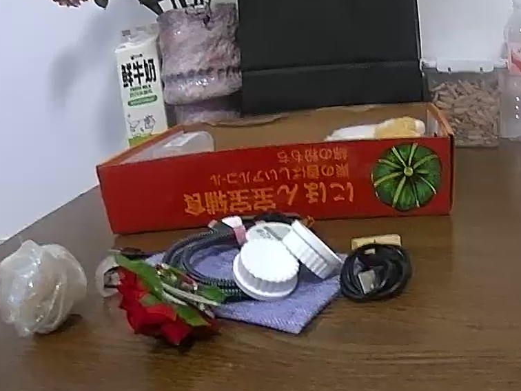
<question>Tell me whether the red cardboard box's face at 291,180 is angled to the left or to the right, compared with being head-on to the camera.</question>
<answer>to the left</answer>
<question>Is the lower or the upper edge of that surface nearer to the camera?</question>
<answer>the upper edge</answer>
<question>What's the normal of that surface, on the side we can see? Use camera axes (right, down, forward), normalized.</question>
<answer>[-0.22, 0.34, -0.91]</answer>
